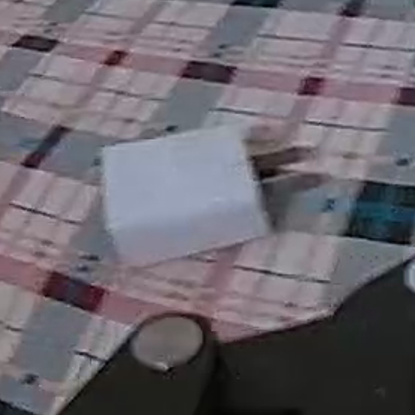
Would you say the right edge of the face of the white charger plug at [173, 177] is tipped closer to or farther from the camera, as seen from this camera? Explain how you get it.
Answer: Normal (right, down, forward): (-0.22, -0.66, -0.72)
Result: closer
